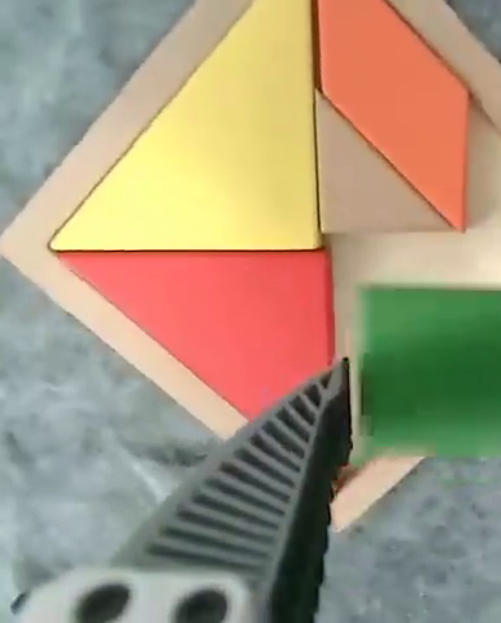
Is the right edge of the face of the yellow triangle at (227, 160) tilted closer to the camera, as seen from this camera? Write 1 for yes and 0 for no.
1

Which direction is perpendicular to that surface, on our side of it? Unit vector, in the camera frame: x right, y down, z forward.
x=-0.27, y=0.24, z=-0.93

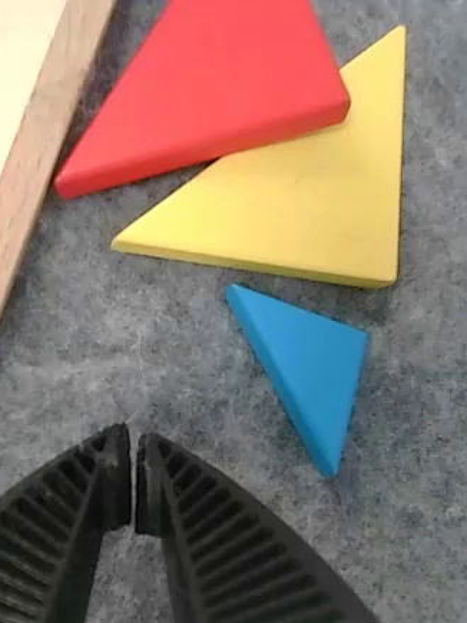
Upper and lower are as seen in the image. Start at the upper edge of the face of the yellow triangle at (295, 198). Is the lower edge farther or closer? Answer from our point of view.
Closer

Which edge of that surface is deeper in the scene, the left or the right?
The right edge

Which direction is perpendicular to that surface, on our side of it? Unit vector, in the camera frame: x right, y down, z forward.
x=0.28, y=-0.20, z=-0.94

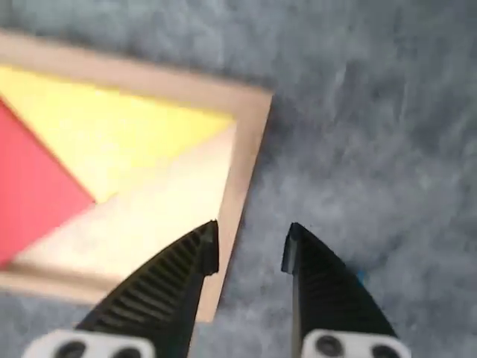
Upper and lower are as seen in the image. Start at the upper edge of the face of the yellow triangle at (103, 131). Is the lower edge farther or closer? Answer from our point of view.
Farther

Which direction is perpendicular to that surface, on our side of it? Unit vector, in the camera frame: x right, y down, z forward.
x=-0.04, y=0.41, z=-0.91

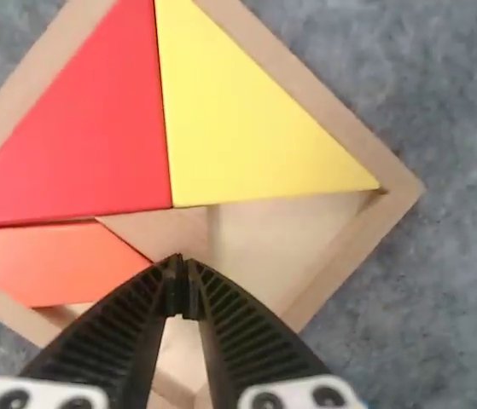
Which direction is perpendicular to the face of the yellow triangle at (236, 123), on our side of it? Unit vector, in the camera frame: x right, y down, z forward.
x=0.19, y=0.16, z=-0.97

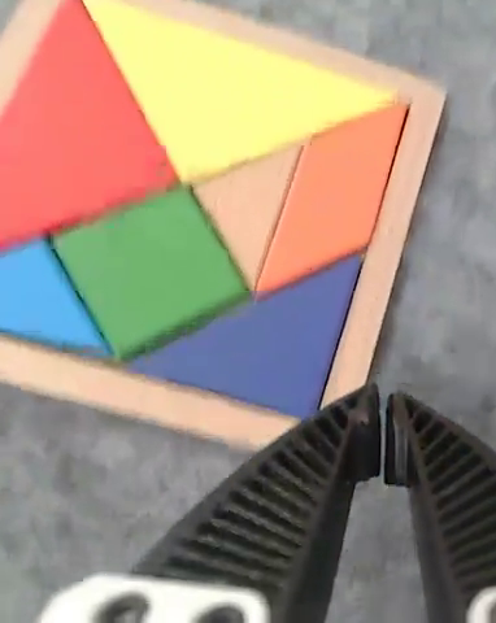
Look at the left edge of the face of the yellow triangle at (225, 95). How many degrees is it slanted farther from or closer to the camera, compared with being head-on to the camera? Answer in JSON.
{"direction": "farther", "degrees": 6}

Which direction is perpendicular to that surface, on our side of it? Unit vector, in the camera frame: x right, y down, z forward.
x=-0.09, y=-0.33, z=-0.94

